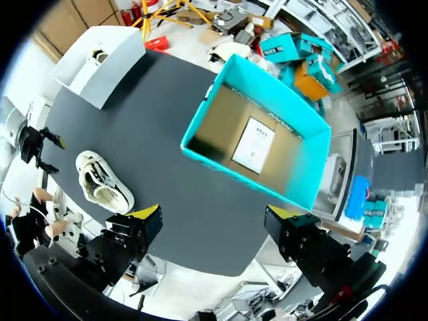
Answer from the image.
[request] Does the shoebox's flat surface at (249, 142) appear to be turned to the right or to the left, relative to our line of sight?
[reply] To the right.
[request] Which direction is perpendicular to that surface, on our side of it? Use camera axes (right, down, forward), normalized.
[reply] [0.19, -0.02, -0.98]
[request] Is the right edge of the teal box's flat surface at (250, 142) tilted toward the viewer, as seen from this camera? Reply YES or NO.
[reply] NO
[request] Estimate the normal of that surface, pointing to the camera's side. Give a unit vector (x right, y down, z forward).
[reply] [0.19, -0.02, -0.98]
